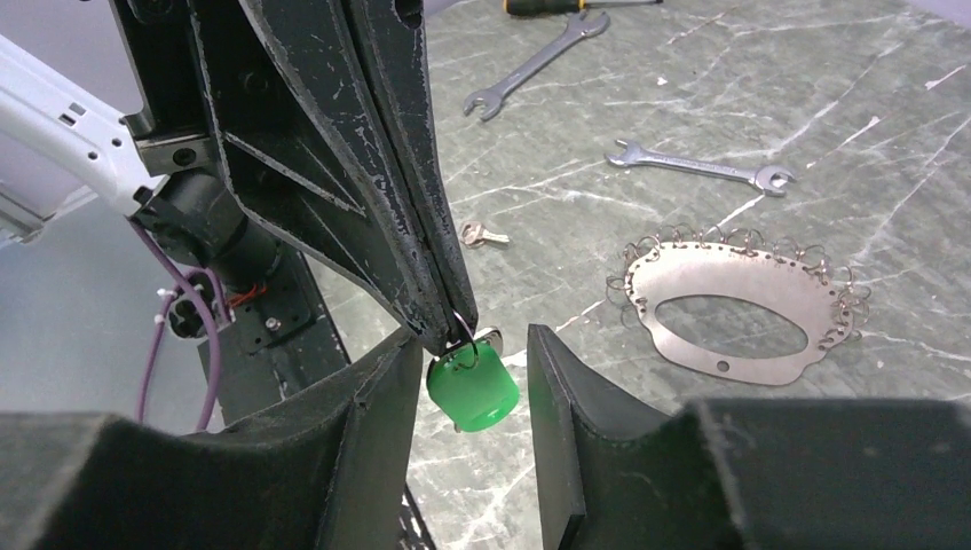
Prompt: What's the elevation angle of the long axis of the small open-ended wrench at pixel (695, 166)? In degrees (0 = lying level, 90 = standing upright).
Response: 1°.

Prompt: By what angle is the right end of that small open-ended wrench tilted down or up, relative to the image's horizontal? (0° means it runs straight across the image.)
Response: Down by 10°.

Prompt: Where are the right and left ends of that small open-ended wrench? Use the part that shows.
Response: (793, 184) and (606, 150)

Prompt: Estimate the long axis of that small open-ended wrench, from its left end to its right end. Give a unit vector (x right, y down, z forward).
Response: x=0.89, y=0.26, z=-0.38

